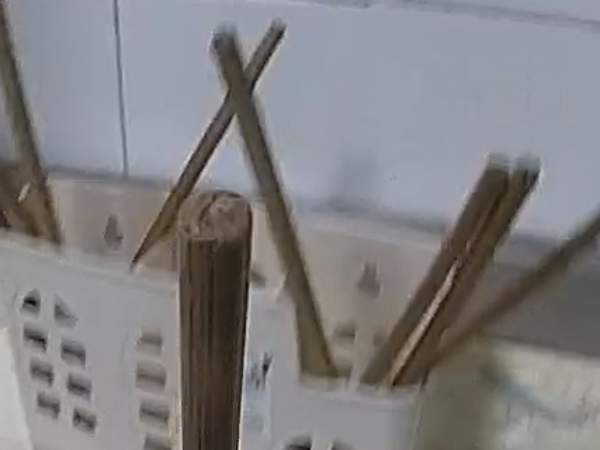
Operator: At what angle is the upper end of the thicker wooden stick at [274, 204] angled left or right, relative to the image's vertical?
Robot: left by 17°
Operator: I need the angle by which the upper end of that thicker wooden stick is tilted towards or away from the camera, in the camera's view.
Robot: towards the camera by 31°
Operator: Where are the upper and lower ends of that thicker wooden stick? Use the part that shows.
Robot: [220, 29] and [326, 380]
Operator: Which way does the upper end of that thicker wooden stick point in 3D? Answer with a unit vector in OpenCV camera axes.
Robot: x=-0.24, y=-0.82, z=-0.51
